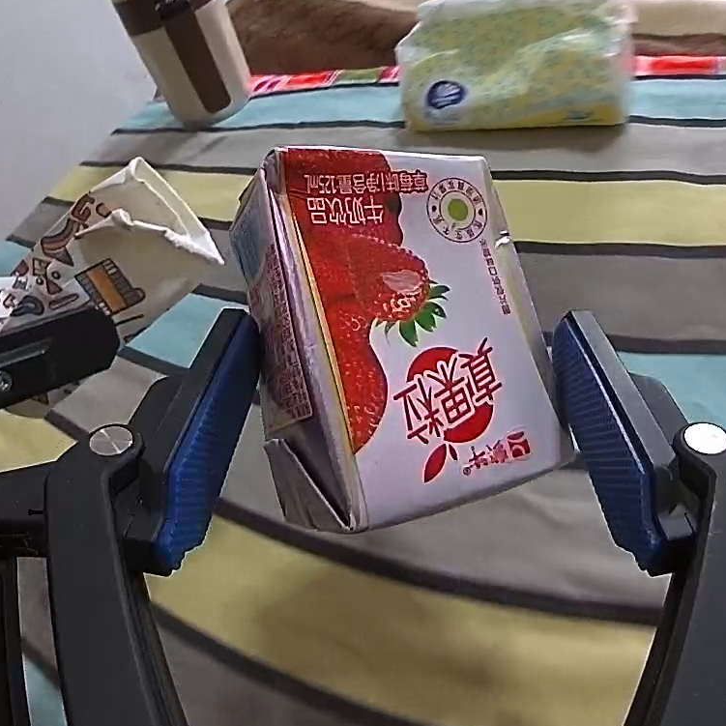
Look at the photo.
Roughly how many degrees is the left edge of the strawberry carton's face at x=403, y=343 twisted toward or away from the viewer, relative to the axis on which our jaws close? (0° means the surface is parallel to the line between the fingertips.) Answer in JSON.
{"direction": "toward", "degrees": 21}
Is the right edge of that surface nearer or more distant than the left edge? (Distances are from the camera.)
More distant
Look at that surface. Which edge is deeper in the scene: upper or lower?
Upper
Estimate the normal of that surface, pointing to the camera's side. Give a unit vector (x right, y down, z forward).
x=0.31, y=-0.21, z=-0.93
